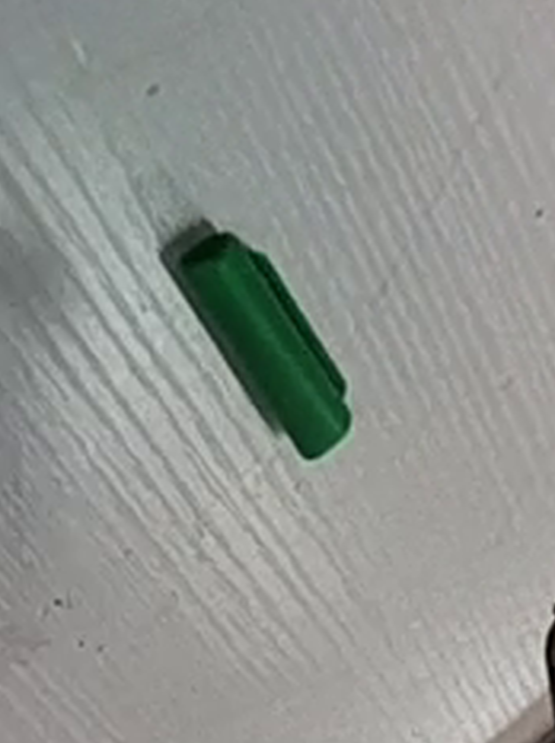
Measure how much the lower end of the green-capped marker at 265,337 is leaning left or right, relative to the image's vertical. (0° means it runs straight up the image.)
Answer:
Right by 36°
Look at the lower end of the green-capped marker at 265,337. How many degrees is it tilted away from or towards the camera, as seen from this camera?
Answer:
Away by 24°
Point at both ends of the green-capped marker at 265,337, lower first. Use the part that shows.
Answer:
340,442 and 189,232
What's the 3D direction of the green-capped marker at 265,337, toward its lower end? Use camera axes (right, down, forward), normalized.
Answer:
(0.53, 0.73, 0.42)
